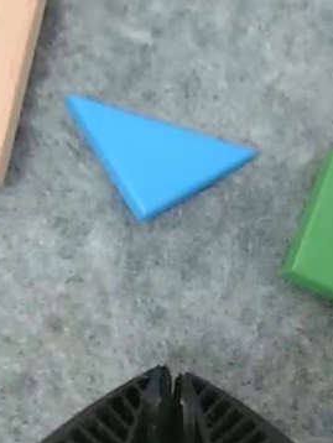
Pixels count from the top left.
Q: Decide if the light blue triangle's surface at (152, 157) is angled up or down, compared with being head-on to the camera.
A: up
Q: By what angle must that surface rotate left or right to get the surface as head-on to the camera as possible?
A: turn it left by 8 degrees
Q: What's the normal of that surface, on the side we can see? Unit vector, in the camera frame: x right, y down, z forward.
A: [0.14, -0.26, -0.95]
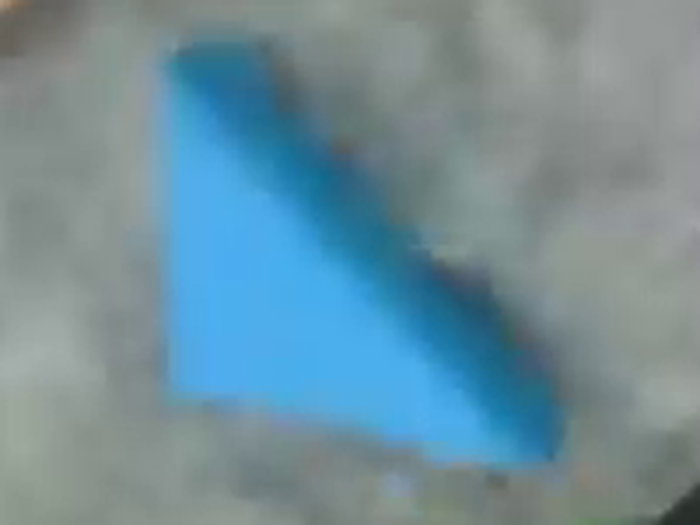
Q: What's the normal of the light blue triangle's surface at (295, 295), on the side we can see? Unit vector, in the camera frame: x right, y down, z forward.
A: [-0.36, 0.50, -0.79]
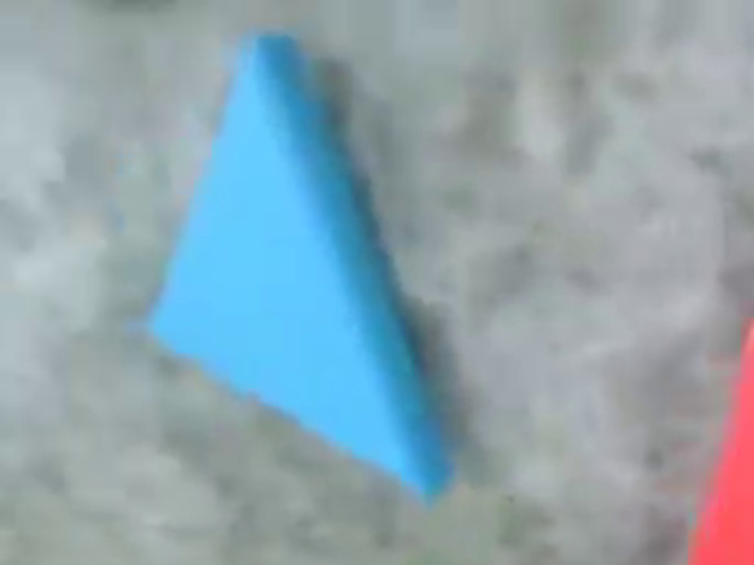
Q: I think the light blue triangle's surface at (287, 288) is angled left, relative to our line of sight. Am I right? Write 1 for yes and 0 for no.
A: 1
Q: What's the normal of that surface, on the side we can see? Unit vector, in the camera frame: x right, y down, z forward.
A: [-0.38, 0.24, -0.90]
